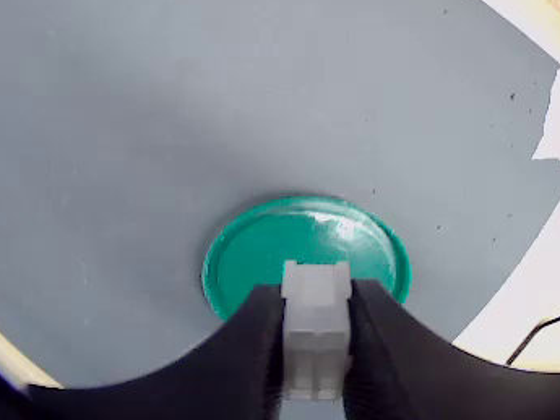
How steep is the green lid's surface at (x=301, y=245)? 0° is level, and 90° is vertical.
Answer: 1°.
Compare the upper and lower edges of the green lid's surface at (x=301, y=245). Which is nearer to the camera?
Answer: Upper.
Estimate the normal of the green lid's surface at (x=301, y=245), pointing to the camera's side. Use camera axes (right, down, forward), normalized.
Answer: (-0.03, 0.28, -0.96)
